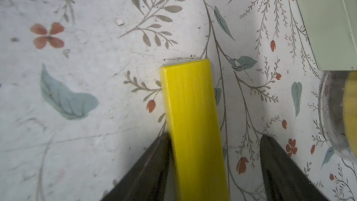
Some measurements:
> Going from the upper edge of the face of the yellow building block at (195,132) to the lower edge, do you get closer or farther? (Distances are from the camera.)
farther
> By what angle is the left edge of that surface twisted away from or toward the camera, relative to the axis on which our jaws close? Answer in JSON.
{"direction": "toward", "degrees": 31}
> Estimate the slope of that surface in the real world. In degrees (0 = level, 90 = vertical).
1 deg
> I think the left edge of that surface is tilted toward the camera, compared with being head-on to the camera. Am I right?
yes
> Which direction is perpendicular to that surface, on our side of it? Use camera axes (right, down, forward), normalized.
(0.30, 0.16, -0.94)
